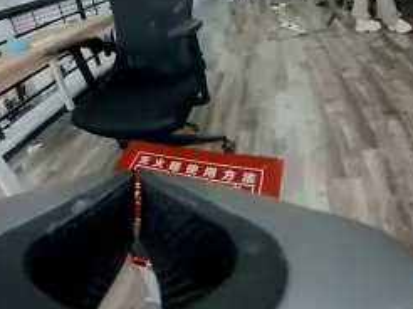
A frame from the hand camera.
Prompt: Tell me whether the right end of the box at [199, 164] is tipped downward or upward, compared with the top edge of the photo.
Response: down

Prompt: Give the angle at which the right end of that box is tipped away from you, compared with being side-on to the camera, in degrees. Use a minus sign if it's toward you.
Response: -22

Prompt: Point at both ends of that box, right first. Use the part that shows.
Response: [282, 176] and [120, 147]

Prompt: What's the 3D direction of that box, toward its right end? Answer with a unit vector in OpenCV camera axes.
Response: [0.94, 0.14, -0.32]

